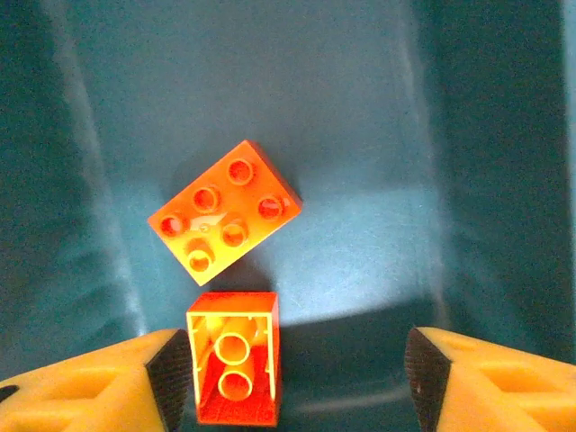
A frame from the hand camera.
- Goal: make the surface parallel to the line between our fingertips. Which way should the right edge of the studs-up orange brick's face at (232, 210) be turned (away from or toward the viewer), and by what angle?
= turn it 5° away from the viewer
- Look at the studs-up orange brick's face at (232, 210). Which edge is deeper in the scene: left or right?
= left
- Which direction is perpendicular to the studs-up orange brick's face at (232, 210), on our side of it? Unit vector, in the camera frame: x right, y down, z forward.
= (-0.10, 0.18, -0.98)
